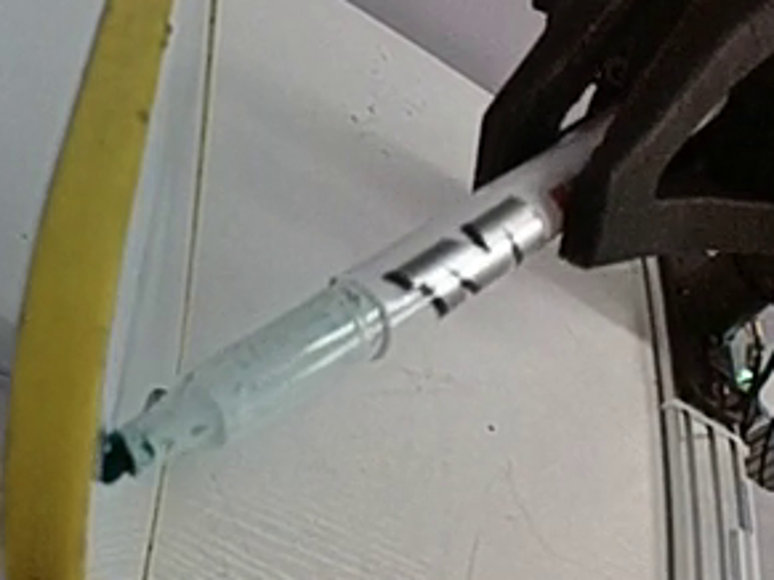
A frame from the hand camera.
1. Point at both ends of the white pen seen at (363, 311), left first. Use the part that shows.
(93, 471) and (621, 132)
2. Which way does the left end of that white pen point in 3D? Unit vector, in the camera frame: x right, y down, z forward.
(-0.71, 0.45, -0.54)
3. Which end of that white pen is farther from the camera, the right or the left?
right
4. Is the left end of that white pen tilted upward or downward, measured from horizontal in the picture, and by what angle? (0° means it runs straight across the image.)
down by 33 deg
